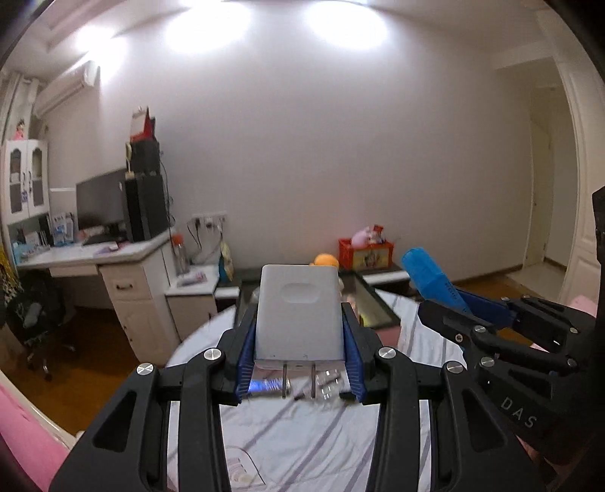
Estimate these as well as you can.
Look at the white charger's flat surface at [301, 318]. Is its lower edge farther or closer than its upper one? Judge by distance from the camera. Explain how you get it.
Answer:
Normal (right, down, forward): x=0.02, y=-0.62, z=-0.78
Result: Closer
